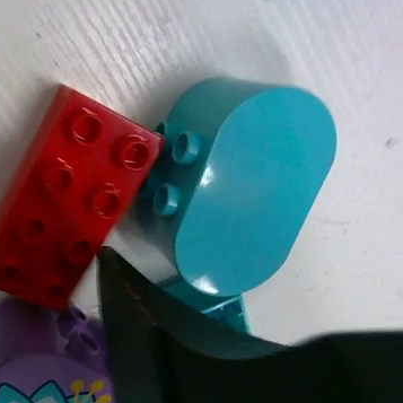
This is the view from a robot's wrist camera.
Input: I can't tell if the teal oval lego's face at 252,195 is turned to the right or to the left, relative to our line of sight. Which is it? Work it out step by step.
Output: Normal (right, down, forward): (0.43, 0.33, -0.84)
Result: to the right
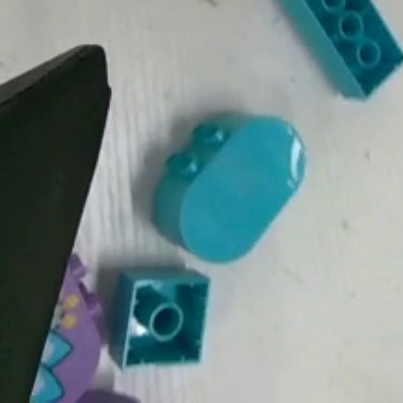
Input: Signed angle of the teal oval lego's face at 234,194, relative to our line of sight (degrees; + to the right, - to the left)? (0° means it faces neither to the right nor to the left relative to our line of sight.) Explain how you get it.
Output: Normal (right, down, forward): (0.37, 0.14, -0.92)
Result: 24
